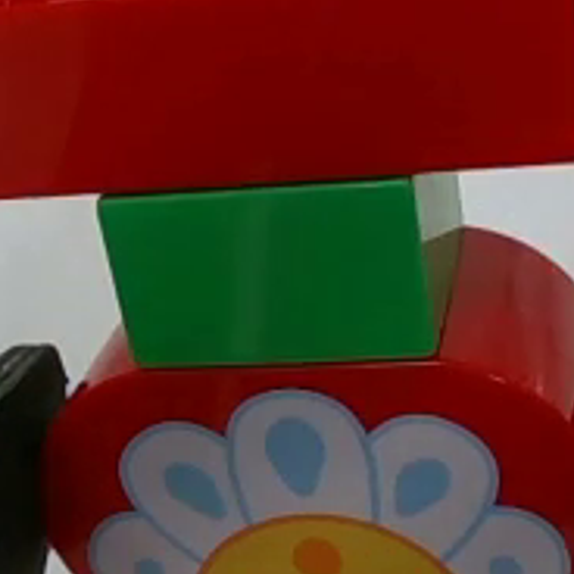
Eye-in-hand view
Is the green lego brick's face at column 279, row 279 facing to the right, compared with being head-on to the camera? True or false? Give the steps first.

Normal (right, down, forward): x=-0.20, y=0.50, z=-0.84
Result: False.

